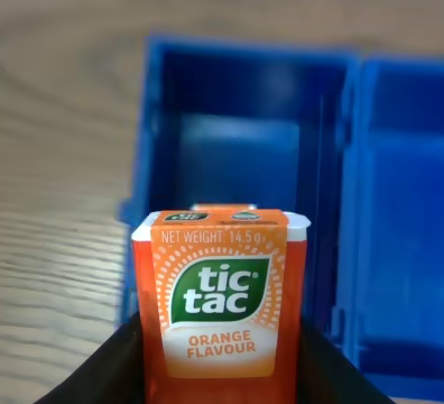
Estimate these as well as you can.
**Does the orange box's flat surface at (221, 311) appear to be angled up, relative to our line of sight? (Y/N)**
N

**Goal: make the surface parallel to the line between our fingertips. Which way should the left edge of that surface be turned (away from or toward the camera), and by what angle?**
turn it 3° away from the camera

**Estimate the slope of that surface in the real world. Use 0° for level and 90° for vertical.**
20°

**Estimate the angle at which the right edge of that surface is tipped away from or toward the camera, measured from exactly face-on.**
1° away

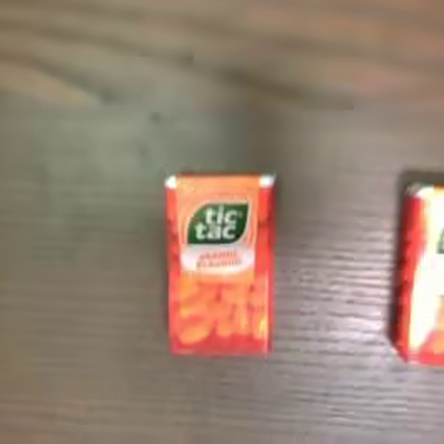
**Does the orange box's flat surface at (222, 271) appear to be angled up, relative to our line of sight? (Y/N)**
N

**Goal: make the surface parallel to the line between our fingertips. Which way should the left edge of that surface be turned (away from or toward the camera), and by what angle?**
turn it 3° away from the camera

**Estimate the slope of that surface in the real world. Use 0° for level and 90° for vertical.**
3°

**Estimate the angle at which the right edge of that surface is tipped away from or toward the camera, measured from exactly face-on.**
2° toward

